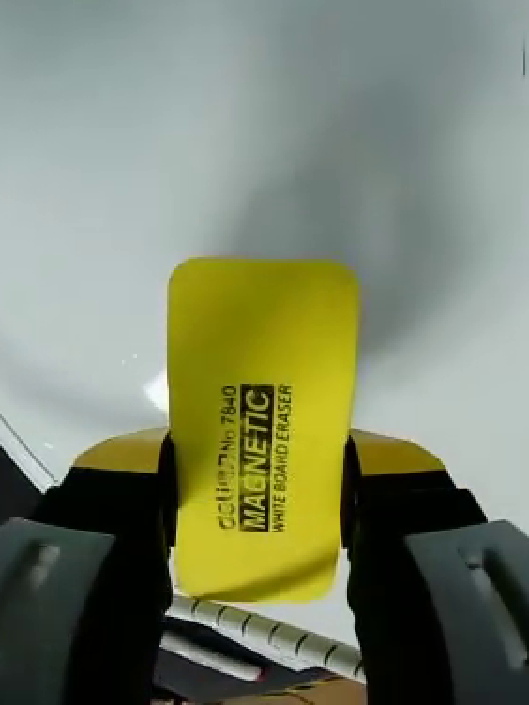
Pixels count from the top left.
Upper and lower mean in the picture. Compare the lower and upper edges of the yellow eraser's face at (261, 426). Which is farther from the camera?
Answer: Lower.
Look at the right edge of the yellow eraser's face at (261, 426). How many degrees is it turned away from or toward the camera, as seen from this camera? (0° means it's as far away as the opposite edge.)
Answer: 0°.
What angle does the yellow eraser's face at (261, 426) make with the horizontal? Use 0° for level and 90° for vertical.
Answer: 9°.
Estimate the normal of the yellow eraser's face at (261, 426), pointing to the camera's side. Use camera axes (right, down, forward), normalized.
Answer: (0.01, 0.13, -0.99)
